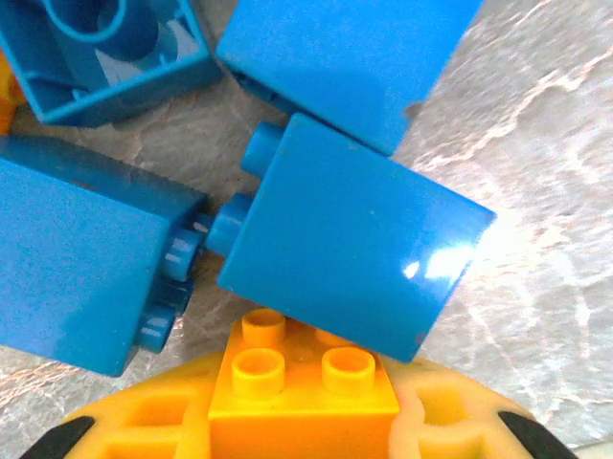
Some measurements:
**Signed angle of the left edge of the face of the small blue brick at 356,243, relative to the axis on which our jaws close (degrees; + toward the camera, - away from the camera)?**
5

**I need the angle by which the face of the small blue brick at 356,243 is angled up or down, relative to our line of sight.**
14 deg down

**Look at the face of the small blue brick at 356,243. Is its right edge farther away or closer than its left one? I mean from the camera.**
Farther away

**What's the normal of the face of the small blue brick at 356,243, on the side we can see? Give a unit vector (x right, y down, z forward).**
[0.07, 0.21, -0.98]

